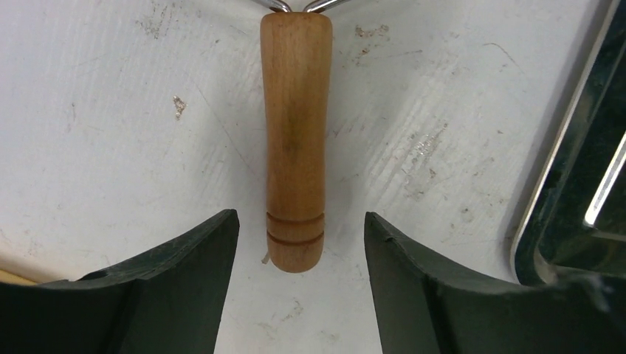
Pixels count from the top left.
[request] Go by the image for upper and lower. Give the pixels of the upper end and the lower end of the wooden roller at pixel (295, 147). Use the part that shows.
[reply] (297, 12) and (294, 272)
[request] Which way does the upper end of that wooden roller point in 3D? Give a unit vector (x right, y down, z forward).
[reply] (0.03, -0.94, -0.34)
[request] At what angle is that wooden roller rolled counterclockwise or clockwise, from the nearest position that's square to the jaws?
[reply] 2 deg CW
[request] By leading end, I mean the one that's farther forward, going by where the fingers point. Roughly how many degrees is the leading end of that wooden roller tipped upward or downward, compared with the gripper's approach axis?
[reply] 60 deg up
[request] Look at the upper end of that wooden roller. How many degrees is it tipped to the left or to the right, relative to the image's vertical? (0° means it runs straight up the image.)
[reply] 1 deg right
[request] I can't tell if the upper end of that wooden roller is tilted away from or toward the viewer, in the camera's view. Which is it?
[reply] Toward
